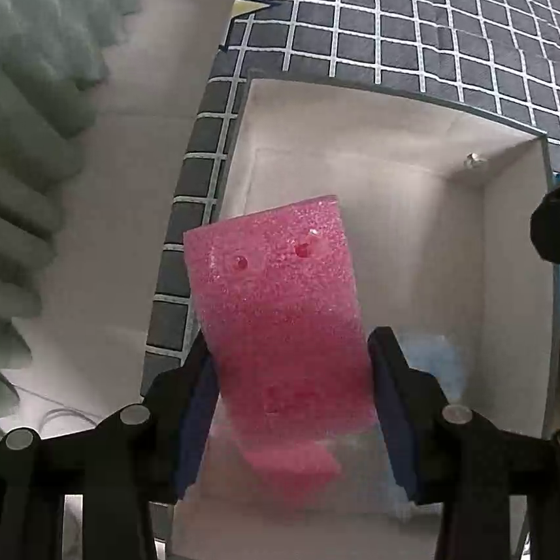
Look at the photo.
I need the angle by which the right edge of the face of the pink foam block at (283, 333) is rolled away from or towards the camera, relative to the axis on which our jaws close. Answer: away from the camera by 5°
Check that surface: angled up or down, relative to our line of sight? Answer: down
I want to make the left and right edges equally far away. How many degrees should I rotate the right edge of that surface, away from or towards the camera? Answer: turn it towards the camera by 4°
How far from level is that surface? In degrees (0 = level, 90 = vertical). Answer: 18°
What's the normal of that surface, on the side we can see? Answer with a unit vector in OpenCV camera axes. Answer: [0.07, 0.16, -0.99]
